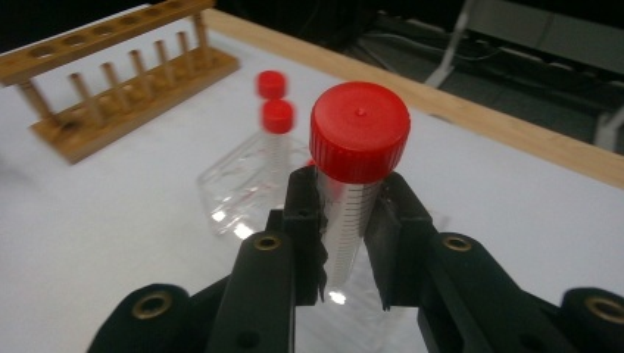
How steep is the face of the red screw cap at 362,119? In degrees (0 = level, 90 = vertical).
11 deg
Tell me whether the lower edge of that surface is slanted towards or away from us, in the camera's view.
towards
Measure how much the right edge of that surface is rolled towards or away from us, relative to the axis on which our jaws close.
0 deg
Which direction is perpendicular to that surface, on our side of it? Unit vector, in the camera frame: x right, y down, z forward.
x=0.01, y=-0.51, z=-0.86
